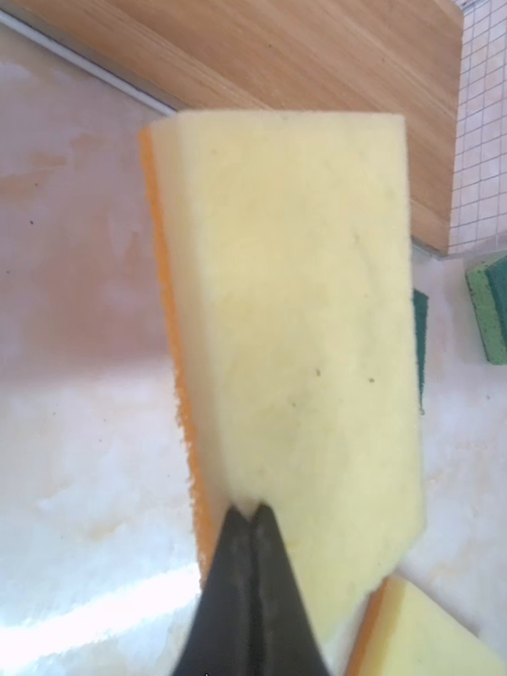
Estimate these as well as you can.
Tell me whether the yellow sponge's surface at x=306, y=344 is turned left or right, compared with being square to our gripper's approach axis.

right

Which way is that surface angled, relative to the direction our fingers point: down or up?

up

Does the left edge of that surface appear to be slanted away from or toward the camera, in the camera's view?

toward

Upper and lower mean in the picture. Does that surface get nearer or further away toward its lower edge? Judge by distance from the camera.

further away

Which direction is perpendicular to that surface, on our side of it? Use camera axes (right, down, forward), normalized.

x=0.63, y=0.13, z=-0.77

